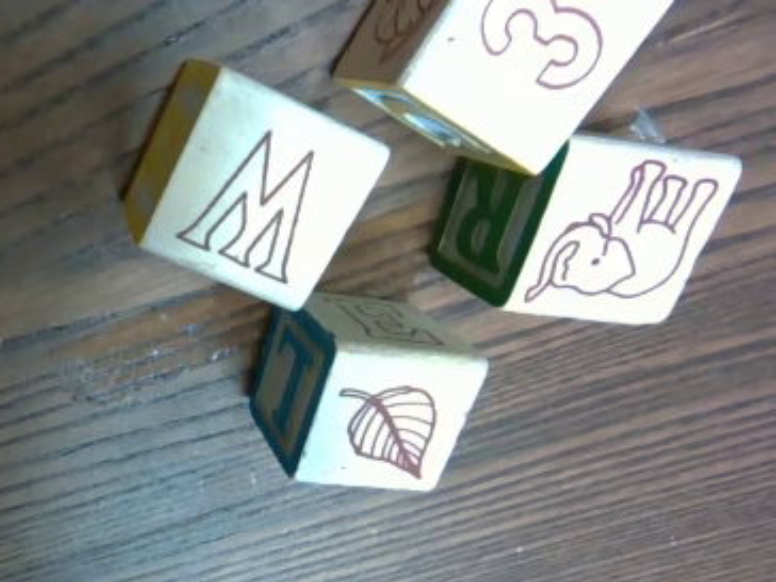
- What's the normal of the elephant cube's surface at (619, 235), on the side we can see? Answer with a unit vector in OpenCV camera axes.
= x=0.38, y=0.33, z=-0.86
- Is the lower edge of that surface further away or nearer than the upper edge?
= further away
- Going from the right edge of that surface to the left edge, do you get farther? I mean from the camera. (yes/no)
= no
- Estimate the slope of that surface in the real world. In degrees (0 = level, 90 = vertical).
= 1°
